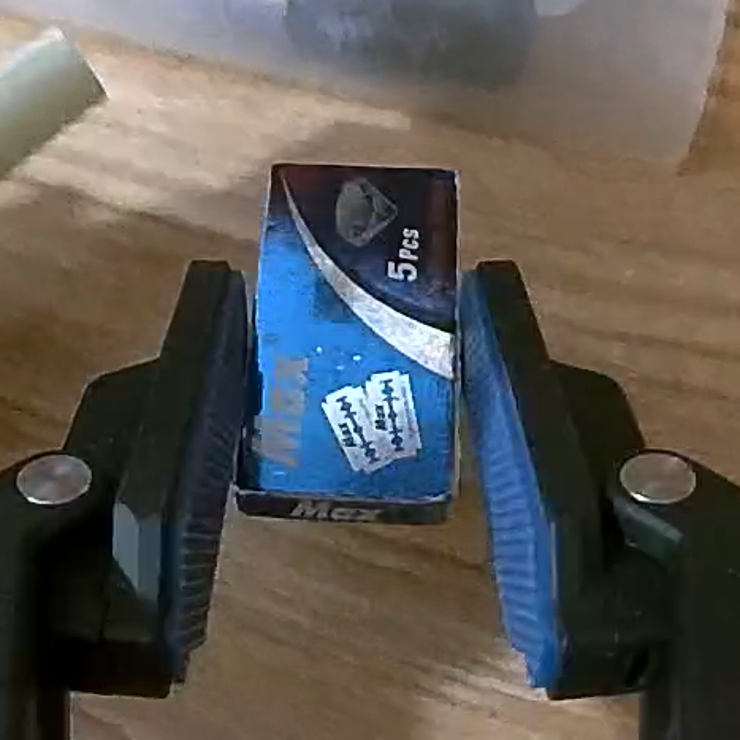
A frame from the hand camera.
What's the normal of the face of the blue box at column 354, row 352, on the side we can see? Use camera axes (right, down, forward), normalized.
[-0.01, -0.38, -0.93]
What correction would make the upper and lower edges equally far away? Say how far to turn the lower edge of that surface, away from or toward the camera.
turn it away from the camera by 23°
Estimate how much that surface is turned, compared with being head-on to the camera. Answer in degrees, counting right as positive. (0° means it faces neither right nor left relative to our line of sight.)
-1
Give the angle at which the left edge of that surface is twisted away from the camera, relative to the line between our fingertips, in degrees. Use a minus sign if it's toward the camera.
2
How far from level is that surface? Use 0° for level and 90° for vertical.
7°
